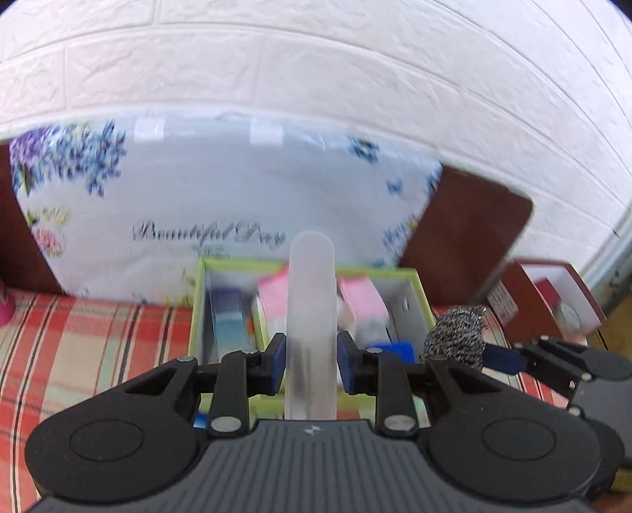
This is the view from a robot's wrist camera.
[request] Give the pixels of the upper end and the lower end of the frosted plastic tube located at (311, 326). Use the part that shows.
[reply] (311, 231) and (312, 420)
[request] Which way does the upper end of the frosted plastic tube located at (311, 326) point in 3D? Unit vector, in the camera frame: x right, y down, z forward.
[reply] [-0.01, -0.90, 0.43]
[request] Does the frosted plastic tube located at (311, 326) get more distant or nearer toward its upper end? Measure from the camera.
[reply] more distant
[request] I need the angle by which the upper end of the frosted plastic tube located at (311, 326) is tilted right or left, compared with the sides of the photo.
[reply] 0 degrees
